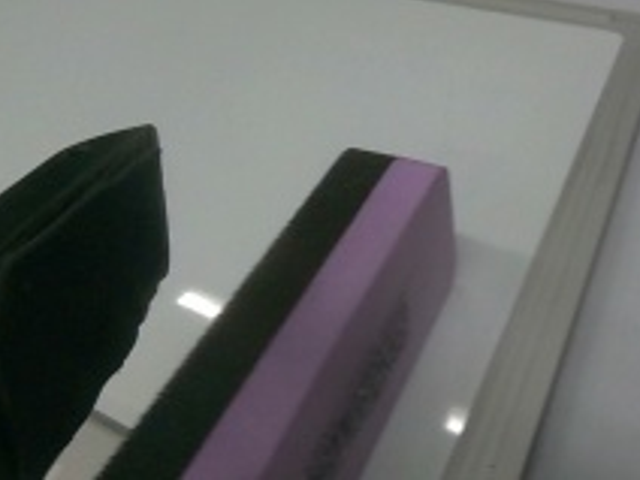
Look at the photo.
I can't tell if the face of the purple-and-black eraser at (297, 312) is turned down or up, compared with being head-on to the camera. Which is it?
up
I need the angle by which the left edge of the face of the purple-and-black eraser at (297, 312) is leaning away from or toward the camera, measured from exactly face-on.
10 degrees away
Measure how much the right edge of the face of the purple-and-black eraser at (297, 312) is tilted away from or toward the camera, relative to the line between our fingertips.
1 degree toward
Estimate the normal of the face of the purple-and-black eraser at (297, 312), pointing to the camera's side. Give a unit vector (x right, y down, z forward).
x=-0.11, y=-0.67, z=-0.74
